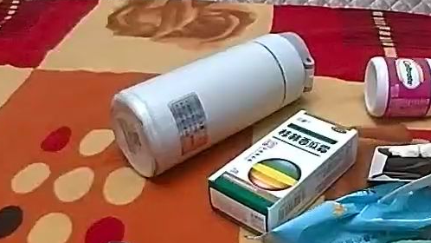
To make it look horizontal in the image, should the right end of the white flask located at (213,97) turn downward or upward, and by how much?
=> Turn it 25° down.
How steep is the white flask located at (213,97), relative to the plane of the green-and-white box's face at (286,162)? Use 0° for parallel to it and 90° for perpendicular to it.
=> 1°.
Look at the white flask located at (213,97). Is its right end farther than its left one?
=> Yes.
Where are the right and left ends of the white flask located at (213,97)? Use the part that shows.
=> (309,53) and (117,143)
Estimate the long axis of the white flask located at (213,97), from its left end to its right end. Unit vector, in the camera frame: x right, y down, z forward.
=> [0.77, -0.38, 0.51]
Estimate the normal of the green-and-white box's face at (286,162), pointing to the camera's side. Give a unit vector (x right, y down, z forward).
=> [-0.08, -0.84, -0.54]
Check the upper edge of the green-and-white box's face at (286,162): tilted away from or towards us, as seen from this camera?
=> Away.
